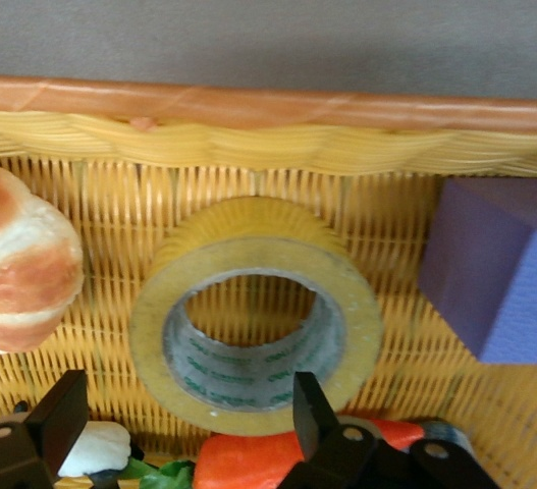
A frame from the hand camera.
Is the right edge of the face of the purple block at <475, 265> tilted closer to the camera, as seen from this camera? yep
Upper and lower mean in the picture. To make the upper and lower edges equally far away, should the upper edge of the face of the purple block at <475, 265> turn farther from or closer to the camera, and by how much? turn it closer to the camera by 1 degree
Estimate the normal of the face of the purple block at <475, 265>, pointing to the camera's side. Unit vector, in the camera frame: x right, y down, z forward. [-0.99, -0.02, -0.15]
